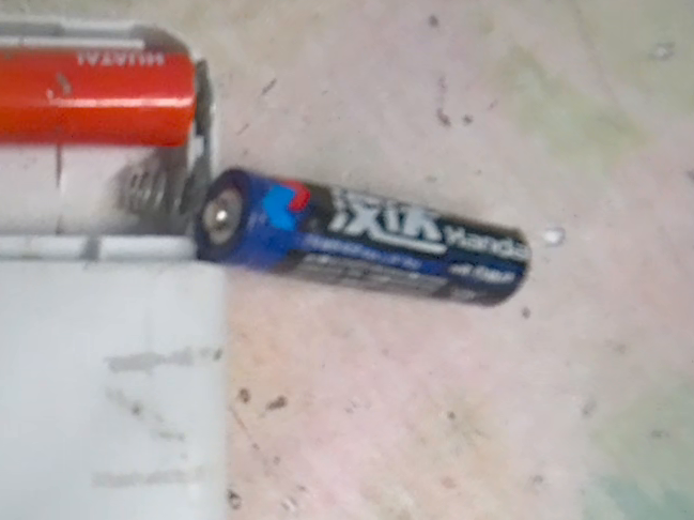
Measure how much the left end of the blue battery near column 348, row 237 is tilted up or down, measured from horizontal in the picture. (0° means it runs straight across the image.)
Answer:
12° up.
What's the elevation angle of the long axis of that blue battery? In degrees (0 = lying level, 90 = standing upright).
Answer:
6°.
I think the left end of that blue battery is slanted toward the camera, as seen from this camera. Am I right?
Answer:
Yes.
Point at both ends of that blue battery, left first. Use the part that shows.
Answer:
column 196, row 207 and column 527, row 274
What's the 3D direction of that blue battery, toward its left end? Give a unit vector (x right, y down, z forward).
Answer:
[-0.84, -0.20, -0.51]
